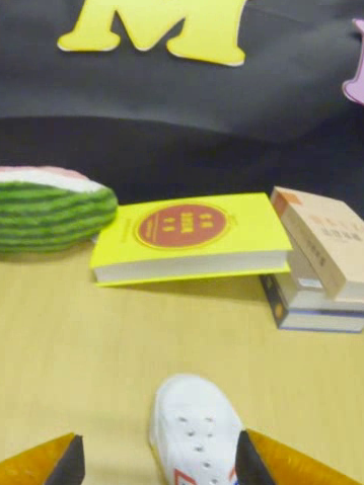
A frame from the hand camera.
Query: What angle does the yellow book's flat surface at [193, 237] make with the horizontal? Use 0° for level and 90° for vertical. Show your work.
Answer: Normal (right, down, forward): (-0.12, -0.81, -0.57)
Up: (0.21, -0.84, -0.49)
Result: 20°
